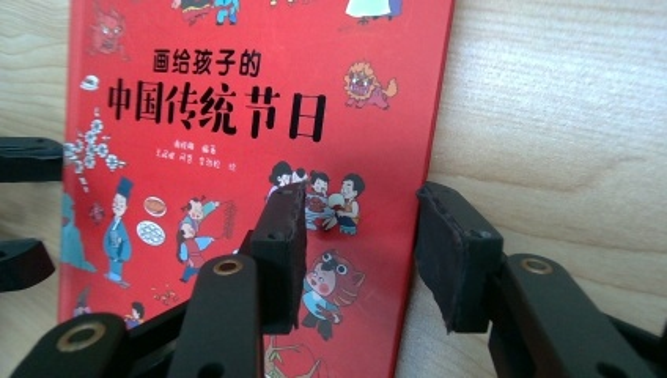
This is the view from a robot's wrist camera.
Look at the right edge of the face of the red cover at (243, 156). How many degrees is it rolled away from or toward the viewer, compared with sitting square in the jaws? 21° toward
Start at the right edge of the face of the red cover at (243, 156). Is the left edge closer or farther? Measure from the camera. farther
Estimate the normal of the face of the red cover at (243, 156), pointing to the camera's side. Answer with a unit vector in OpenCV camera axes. x=-0.36, y=0.05, z=-0.93
